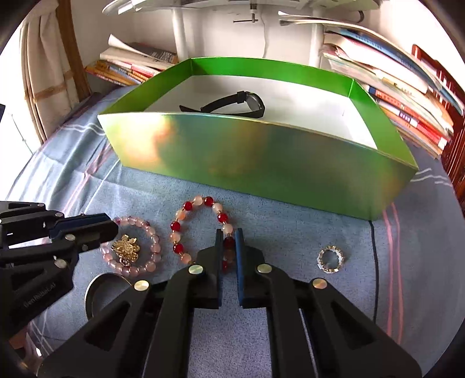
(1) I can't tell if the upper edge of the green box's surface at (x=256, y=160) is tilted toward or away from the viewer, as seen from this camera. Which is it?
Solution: Toward the viewer.
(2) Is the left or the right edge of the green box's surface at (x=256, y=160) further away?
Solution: The left edge.
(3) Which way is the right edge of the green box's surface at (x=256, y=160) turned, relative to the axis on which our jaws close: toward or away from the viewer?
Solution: Toward the viewer.
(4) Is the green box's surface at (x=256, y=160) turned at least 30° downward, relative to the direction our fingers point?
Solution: Yes.
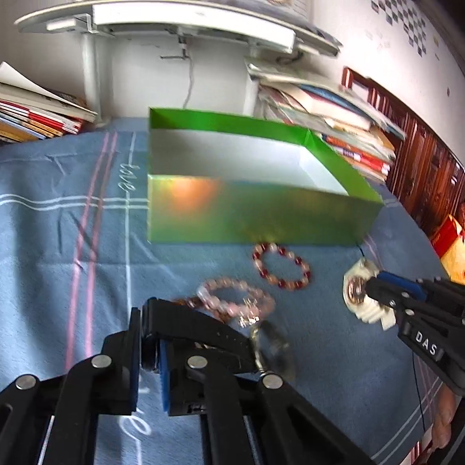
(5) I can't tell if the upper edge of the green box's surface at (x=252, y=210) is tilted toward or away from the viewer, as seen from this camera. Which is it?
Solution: Toward the viewer.
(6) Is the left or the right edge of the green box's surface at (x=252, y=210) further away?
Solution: The right edge.
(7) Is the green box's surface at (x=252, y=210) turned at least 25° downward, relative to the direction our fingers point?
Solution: Yes.
